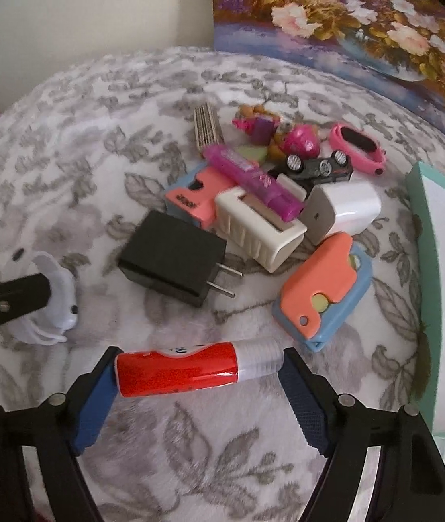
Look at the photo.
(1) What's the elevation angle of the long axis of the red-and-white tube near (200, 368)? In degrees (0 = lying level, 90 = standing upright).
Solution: 13°
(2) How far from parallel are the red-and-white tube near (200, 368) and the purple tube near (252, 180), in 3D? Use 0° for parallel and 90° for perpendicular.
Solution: 65°
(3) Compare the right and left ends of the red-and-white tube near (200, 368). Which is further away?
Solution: Right
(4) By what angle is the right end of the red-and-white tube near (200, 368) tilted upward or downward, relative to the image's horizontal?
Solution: 8° up
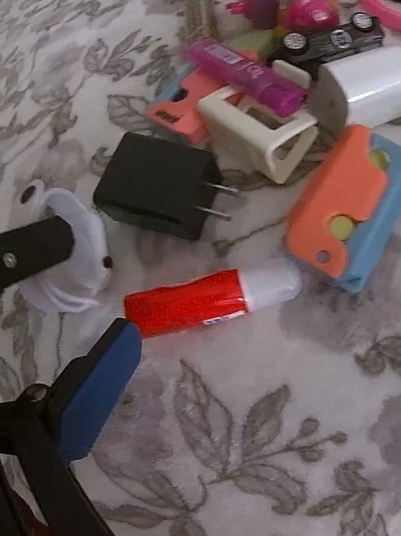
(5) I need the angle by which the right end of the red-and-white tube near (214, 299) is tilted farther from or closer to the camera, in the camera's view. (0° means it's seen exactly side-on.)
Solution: 6° closer
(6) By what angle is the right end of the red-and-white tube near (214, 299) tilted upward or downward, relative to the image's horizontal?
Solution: 15° up
